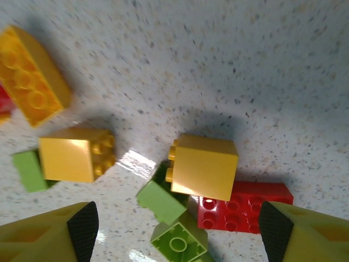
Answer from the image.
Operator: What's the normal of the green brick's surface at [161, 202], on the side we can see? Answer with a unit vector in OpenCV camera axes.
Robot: (-0.18, 0.23, -0.96)
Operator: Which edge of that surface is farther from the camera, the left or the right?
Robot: left
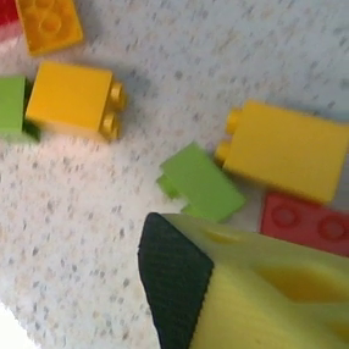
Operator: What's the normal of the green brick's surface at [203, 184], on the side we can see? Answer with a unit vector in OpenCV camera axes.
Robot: (-0.07, -0.15, -0.99)
